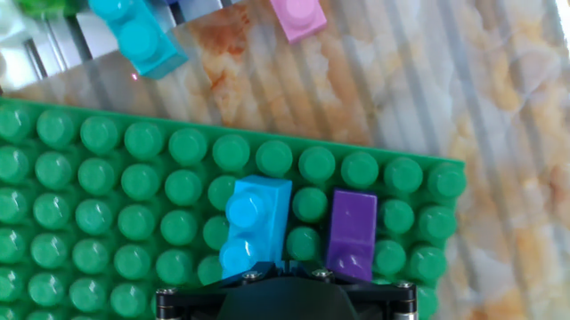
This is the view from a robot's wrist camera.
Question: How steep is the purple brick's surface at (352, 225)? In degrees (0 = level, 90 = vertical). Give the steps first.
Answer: Normal (right, down, forward): (-0.01, -0.33, -0.95)
Up: (-0.01, 0.13, -0.99)
Result: 27 degrees

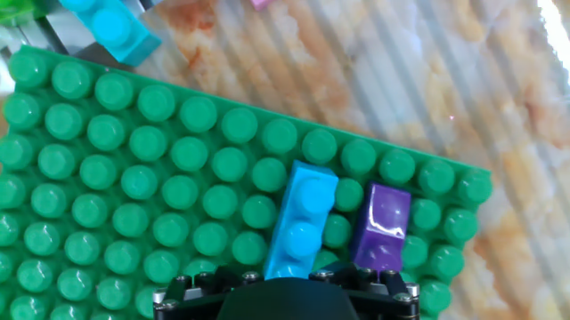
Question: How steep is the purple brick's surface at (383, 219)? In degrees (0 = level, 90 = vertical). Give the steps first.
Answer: Normal (right, down, forward): (0.15, -0.20, -0.97)
Up: (0.03, 0.14, -0.99)
Result: 20 degrees

